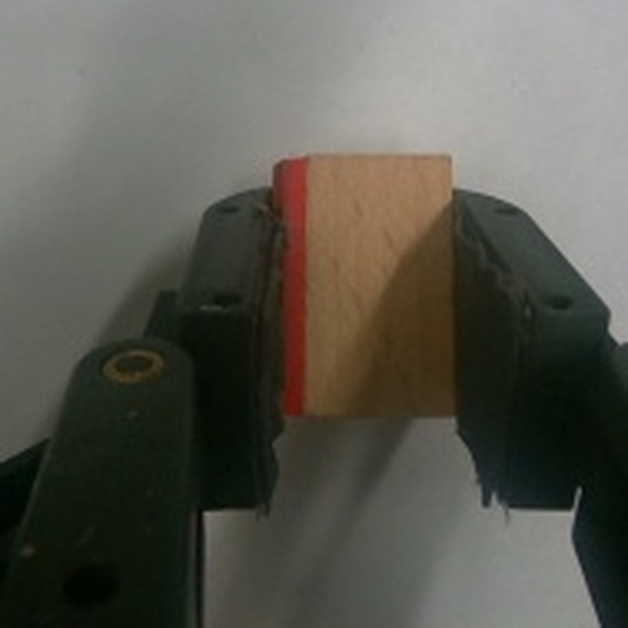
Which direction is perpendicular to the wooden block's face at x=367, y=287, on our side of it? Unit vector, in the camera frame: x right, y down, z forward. [0.07, -0.01, -1.00]
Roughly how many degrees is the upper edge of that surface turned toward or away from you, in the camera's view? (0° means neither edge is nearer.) away by 2°
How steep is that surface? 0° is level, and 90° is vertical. 4°
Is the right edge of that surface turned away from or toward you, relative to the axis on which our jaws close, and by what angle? away by 2°
